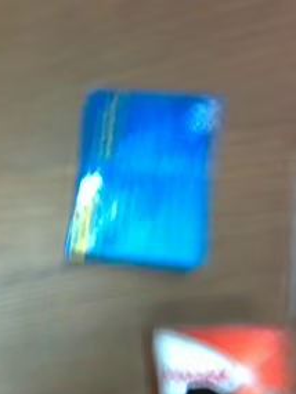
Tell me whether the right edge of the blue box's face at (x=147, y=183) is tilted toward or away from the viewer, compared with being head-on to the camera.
away

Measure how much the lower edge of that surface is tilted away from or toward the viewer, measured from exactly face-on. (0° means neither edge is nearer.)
17 degrees toward

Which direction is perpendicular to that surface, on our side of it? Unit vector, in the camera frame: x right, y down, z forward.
(0.20, -0.26, -0.94)

